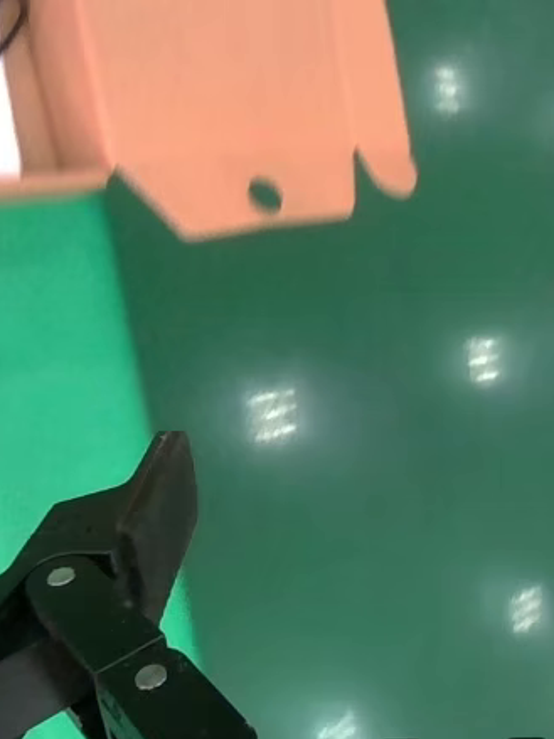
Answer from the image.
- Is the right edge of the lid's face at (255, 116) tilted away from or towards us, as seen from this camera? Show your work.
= Normal (right, down, forward): x=0.70, y=0.29, z=-0.65
Result: Away
